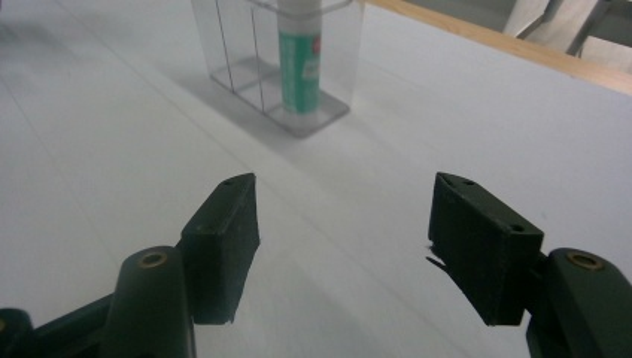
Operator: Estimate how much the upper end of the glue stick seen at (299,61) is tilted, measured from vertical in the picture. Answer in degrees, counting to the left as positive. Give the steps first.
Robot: Ends: upper (299,0); lower (299,115)
Result: 0
